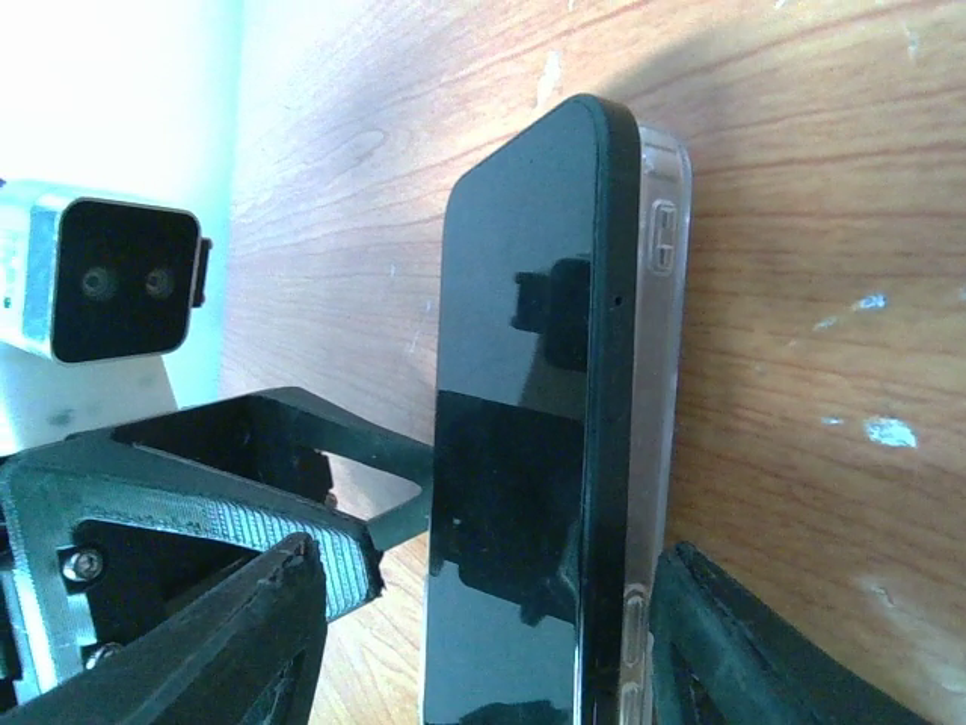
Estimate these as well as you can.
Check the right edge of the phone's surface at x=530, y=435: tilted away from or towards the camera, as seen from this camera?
Towards.
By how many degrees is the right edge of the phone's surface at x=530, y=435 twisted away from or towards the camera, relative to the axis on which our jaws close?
Towards by 63°.
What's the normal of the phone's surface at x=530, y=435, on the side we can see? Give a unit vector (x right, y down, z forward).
(-0.90, -0.03, -0.43)
